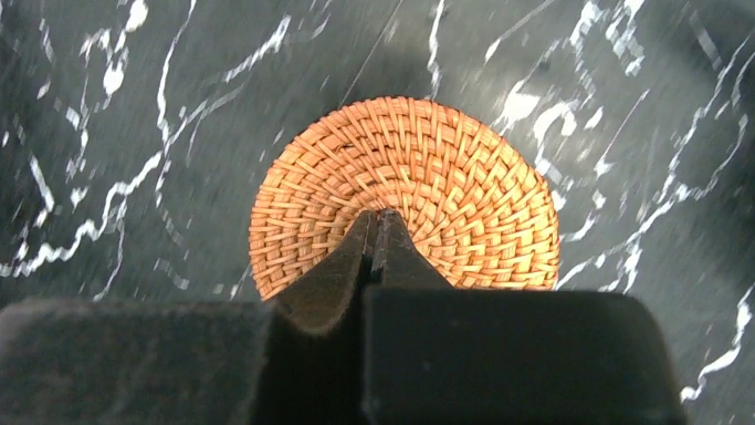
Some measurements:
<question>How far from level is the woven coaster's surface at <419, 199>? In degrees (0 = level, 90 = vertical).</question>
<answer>6°.</answer>
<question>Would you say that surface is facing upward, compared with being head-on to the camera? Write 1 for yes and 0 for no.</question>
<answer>0</answer>
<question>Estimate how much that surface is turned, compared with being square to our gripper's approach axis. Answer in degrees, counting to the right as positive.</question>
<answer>-4</answer>
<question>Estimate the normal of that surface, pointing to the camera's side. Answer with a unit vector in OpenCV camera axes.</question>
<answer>[-0.09, 0.36, -0.93]</answer>
